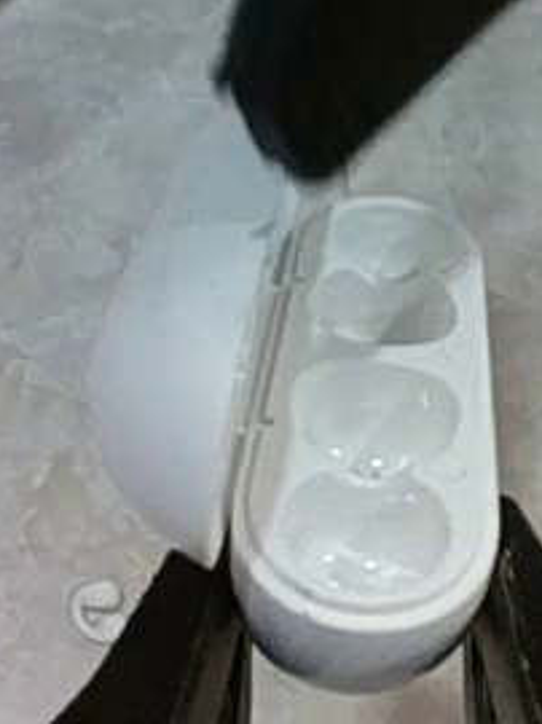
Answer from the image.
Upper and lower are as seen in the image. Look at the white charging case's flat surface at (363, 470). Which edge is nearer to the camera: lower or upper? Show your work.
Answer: Normal (right, down, forward): (0.05, -0.61, -0.79)
Result: the lower edge
